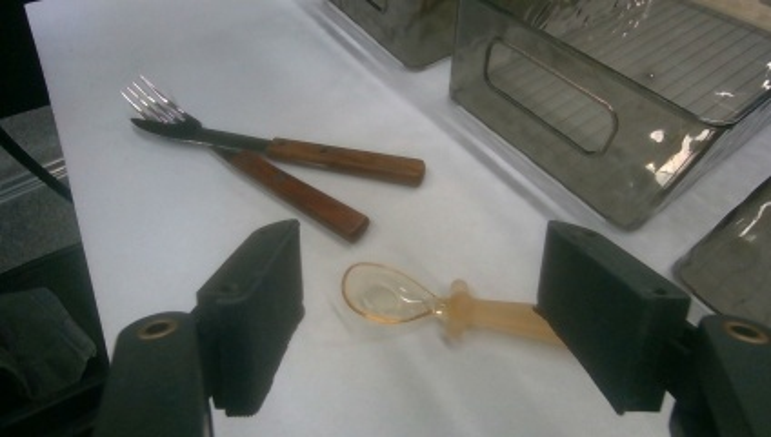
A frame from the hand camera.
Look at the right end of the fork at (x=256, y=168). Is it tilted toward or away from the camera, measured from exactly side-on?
toward
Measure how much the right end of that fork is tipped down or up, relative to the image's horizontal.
30 deg down
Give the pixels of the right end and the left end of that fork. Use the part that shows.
(x=364, y=231) and (x=123, y=91)
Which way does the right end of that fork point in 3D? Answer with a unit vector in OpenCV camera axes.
(0.81, 0.44, -0.39)
